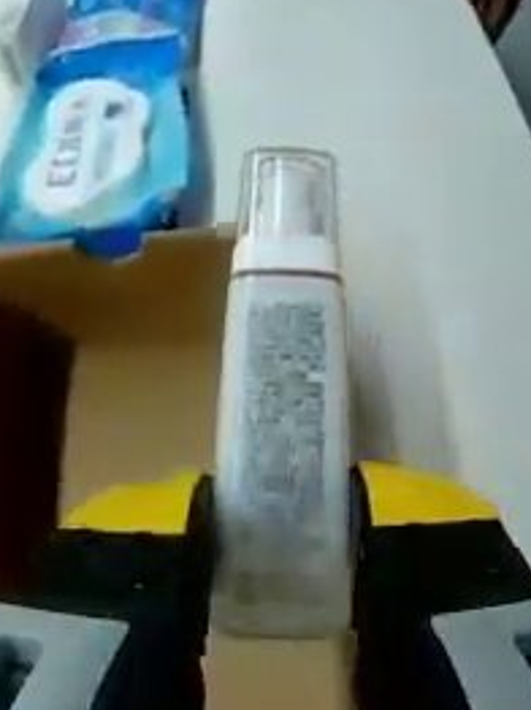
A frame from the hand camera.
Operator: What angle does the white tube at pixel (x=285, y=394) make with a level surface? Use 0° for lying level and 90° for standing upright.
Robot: 1°.
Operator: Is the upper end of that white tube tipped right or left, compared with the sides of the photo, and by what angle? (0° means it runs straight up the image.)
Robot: Right by 1°.
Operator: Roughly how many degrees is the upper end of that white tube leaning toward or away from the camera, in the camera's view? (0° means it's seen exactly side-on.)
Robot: Away from the camera by 23°.
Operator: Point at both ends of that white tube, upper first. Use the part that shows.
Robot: (x=290, y=150) and (x=278, y=635)
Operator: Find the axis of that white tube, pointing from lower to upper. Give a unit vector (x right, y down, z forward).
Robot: (0.04, -0.92, 0.39)
